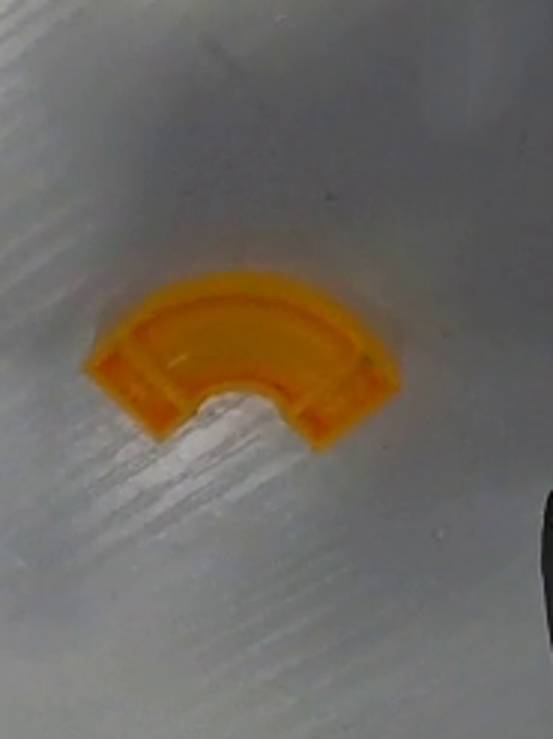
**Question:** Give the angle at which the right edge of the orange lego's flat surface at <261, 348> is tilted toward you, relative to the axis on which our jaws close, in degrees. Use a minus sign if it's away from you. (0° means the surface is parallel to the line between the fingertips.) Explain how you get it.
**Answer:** Normal (right, down, forward): (-0.01, 0.29, -0.96)
Line between the fingertips: (1.00, 0.01, -0.01)
Result: -1

